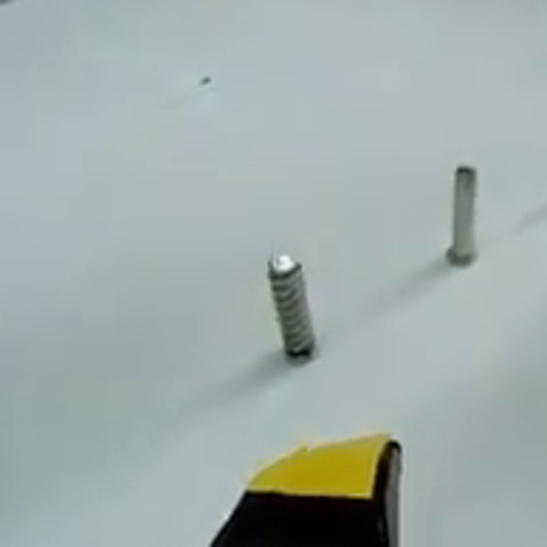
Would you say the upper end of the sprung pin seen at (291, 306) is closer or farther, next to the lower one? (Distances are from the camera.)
Closer.
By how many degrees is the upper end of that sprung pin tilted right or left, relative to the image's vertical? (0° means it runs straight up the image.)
12° left.
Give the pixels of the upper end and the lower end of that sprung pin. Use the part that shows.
(281, 254) and (303, 357)
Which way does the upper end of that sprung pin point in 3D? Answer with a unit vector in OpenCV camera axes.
(-0.15, -0.74, -0.66)
